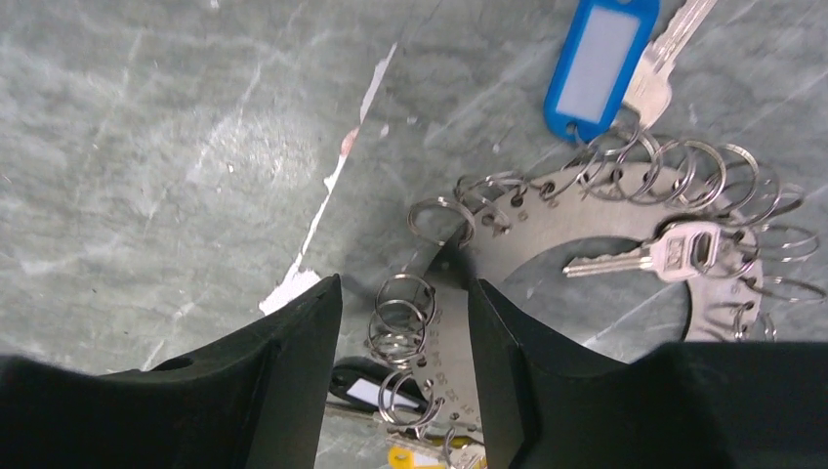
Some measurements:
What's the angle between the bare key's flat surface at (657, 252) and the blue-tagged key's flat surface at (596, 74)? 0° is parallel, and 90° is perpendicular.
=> 5 degrees
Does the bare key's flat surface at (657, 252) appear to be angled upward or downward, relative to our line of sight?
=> down
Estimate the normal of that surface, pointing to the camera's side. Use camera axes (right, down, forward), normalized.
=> x=-0.02, y=0.46, z=-0.89
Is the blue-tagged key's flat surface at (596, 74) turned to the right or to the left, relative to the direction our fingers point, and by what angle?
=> 2 degrees left
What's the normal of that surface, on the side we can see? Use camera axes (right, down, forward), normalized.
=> x=-0.05, y=0.39, z=-0.92
